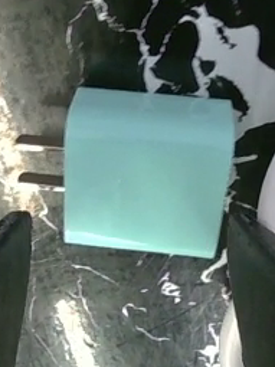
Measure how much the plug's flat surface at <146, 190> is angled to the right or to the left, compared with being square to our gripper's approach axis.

To the left by 8 degrees.

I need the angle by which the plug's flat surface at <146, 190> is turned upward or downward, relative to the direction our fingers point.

Upward by 24 degrees.

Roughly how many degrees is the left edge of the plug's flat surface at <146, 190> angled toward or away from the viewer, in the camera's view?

Away from the viewer by 7 degrees.

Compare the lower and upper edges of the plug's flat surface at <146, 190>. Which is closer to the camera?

The upper edge.

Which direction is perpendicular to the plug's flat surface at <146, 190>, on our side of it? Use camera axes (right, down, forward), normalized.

x=-0.12, y=0.48, z=-0.87

